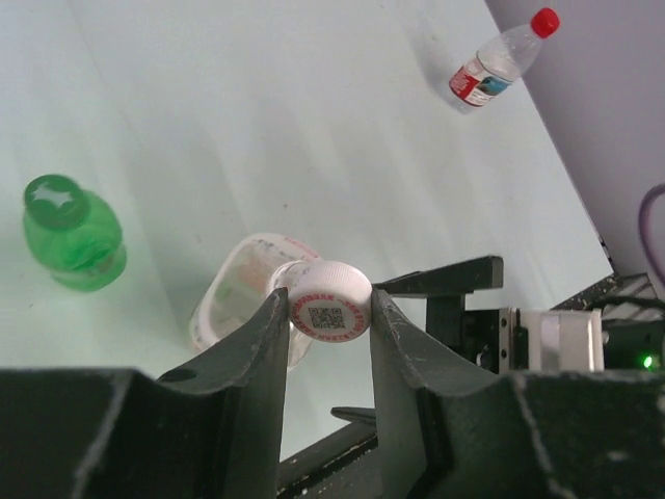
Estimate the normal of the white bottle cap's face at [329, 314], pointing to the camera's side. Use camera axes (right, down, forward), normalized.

[-0.15, 0.67, -0.72]

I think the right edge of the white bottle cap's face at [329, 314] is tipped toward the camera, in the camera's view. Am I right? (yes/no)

Yes

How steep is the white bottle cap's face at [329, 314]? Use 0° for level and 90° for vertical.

67°

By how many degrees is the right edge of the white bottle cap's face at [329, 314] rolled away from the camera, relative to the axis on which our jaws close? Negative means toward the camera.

-9

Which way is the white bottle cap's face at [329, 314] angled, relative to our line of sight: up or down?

Down

